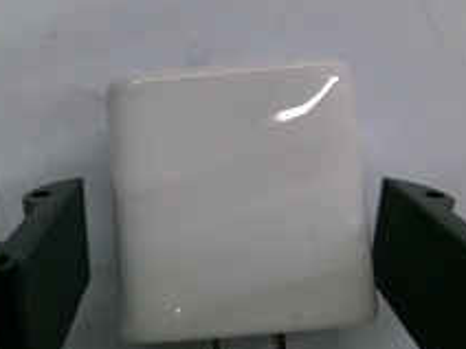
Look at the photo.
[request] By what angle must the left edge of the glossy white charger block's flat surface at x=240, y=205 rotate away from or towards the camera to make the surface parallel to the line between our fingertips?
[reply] 0°
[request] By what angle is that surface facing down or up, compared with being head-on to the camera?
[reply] up by 2°
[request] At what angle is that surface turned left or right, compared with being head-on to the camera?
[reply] right by 6°
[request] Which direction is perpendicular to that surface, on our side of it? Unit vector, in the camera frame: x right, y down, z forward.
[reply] [0.09, -0.10, -0.99]
